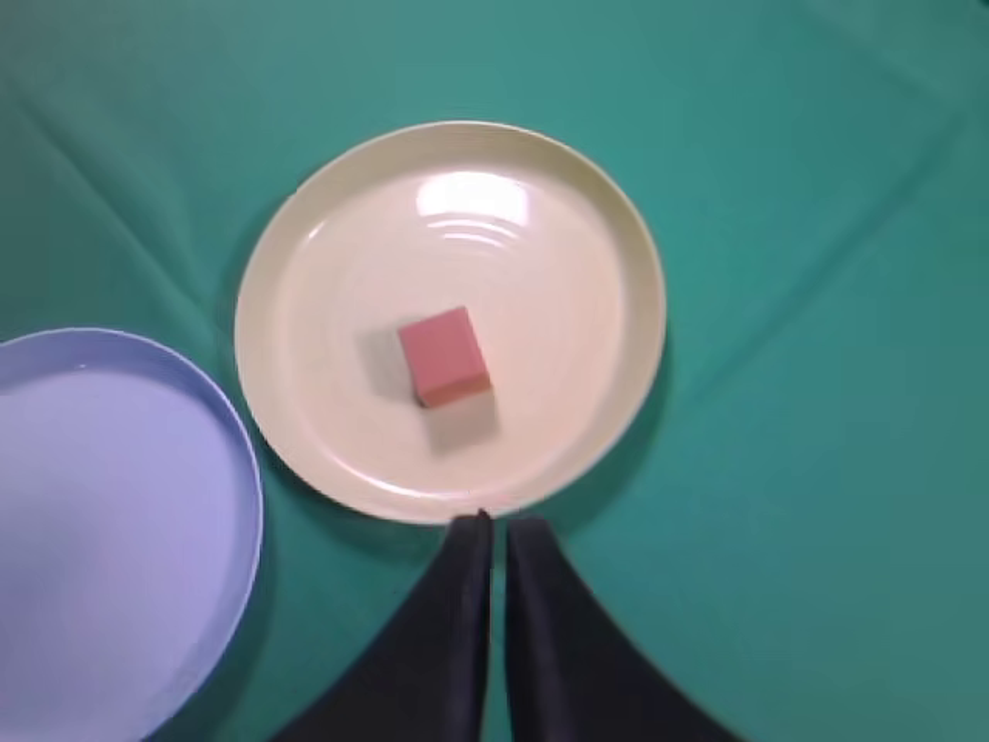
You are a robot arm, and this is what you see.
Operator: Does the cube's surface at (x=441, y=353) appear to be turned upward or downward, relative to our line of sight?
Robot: Upward
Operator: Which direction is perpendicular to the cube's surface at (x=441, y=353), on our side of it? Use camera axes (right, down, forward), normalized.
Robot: [-0.08, -0.23, -0.97]
